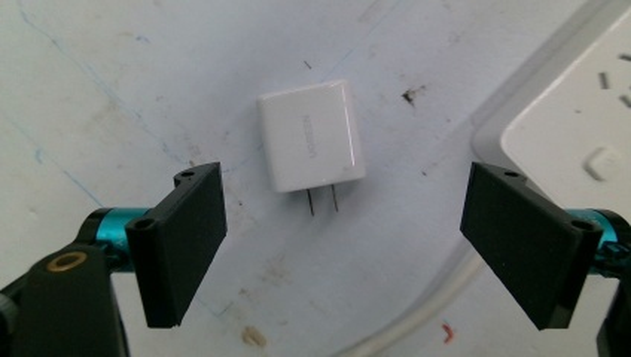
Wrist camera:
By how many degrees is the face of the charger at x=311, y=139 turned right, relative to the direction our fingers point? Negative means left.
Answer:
-3
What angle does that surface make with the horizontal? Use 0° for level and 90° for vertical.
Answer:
1°
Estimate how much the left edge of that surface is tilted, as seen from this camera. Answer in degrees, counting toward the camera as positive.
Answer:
-4
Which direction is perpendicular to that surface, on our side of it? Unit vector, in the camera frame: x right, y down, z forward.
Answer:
x=-0.05, y=0.04, z=-1.00
